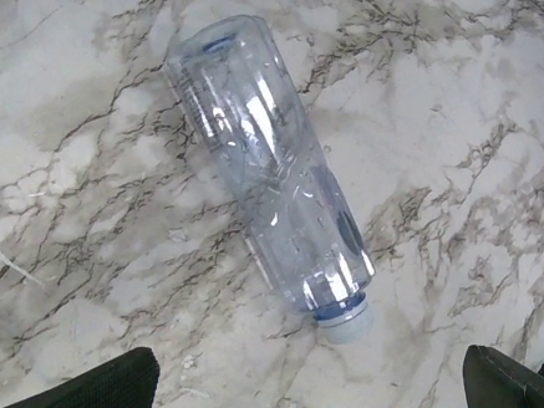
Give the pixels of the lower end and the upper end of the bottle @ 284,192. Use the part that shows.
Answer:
356,338 and 204,28
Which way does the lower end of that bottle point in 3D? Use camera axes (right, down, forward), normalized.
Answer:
(0.44, 0.88, 0.16)
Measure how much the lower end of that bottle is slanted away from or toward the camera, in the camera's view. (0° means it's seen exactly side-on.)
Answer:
Away by 10 deg.
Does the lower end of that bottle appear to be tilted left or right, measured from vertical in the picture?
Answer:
Right.
